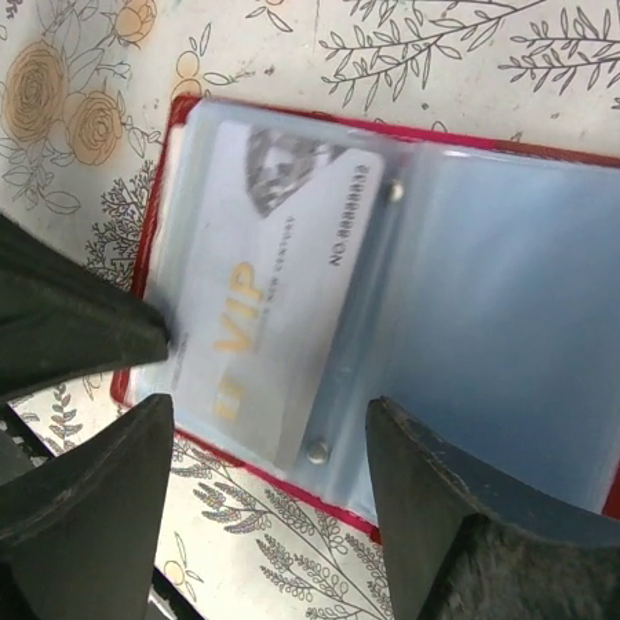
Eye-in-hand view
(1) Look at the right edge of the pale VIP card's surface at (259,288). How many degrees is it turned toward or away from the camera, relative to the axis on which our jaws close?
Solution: 33 degrees toward the camera
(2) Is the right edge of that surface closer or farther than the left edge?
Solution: closer
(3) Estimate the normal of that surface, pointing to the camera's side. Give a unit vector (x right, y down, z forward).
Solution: x=-0.49, y=0.00, z=-0.87
